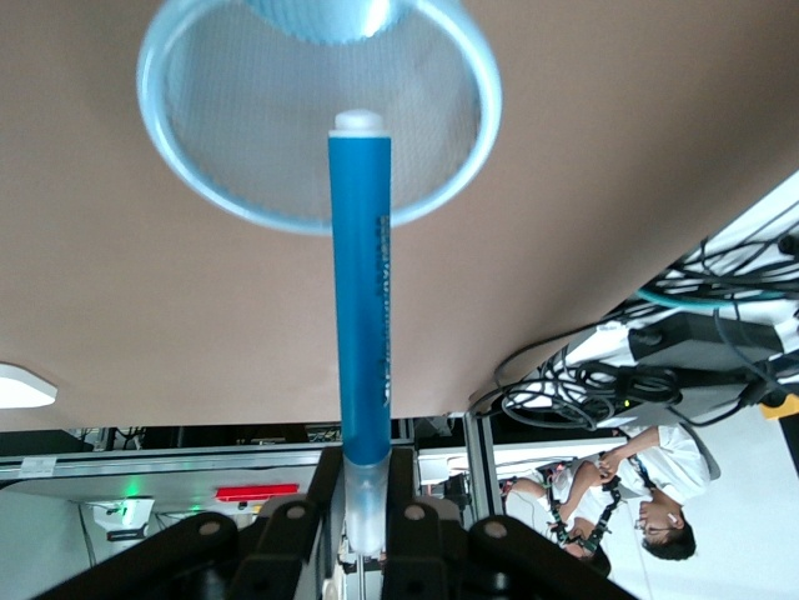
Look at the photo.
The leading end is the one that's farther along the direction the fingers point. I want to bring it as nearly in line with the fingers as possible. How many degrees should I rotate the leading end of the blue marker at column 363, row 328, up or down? Turn it up by 74°.
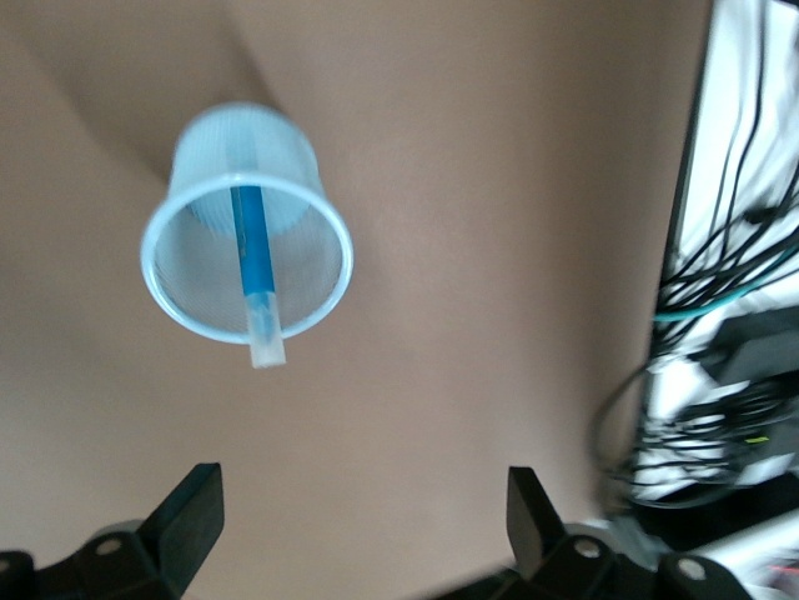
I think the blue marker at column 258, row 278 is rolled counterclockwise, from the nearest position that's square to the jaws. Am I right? Yes.
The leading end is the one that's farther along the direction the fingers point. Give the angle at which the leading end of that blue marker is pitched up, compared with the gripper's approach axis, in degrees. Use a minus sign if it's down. 75
